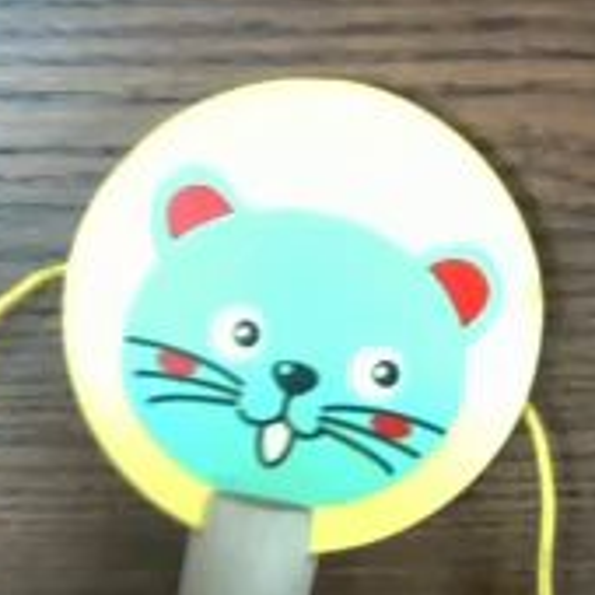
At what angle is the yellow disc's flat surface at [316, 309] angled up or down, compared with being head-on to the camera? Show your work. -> Normal (right, down, forward): (-0.04, 0.14, -0.99)
Result: 9 degrees down
